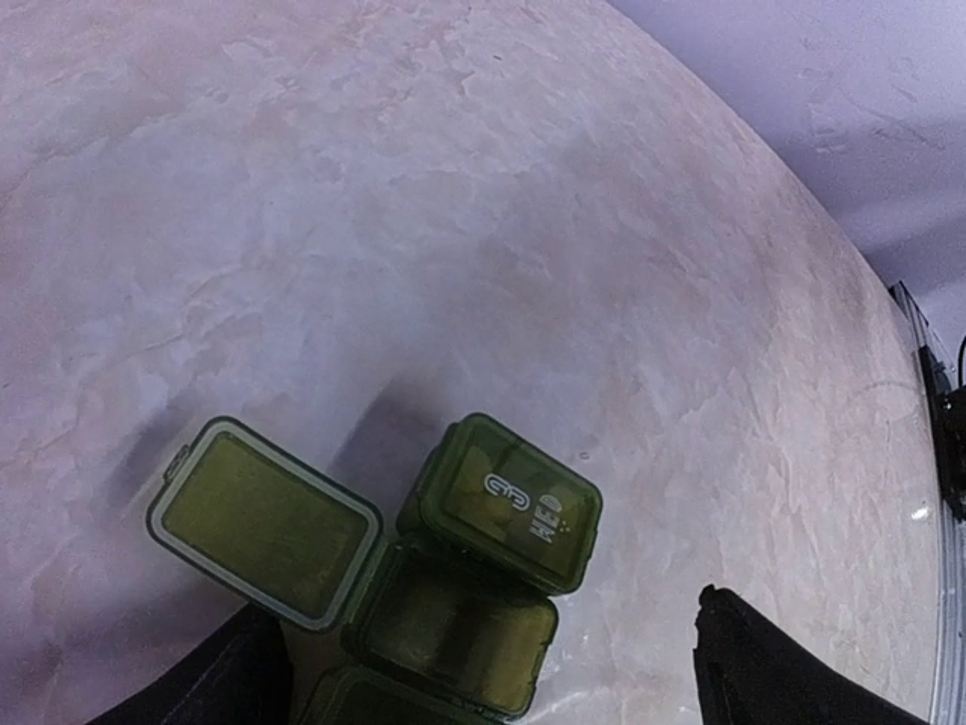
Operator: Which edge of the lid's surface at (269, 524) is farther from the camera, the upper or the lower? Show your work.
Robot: Normal (right, down, forward): (0.43, -0.46, -0.78)
Result: Upper
